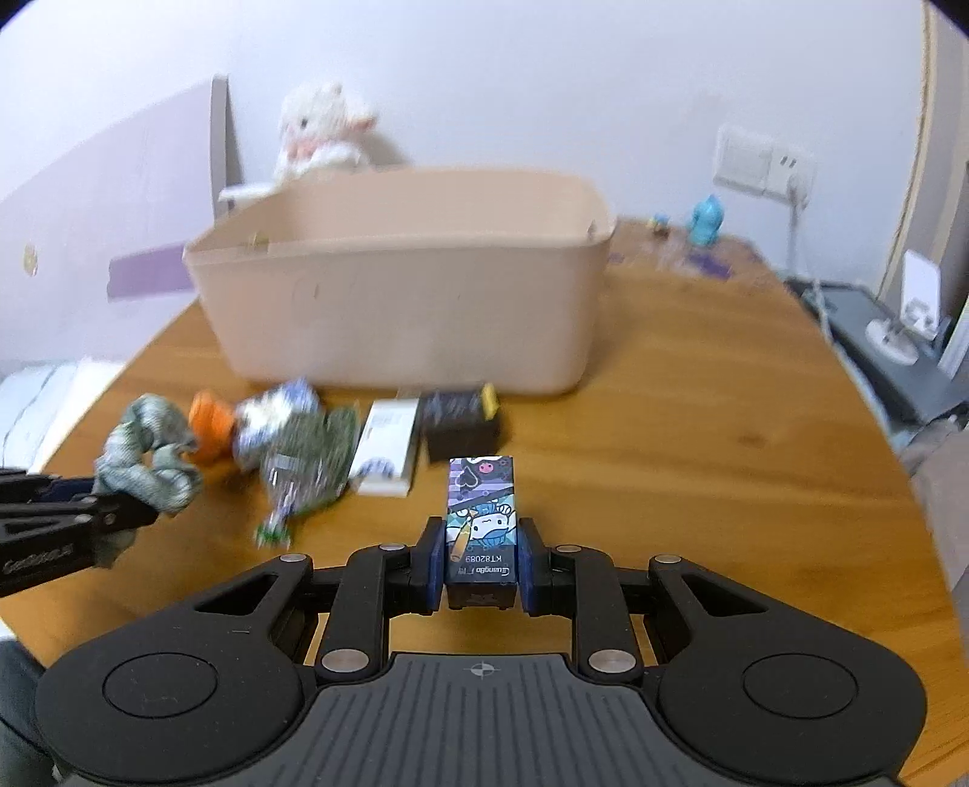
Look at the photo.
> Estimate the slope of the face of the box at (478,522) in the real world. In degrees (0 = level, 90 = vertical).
5°
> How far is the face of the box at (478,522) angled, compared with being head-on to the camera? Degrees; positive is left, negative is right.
6
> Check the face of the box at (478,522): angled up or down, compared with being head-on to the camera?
up
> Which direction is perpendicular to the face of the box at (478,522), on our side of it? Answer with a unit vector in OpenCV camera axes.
(-0.07, -0.80, -0.60)
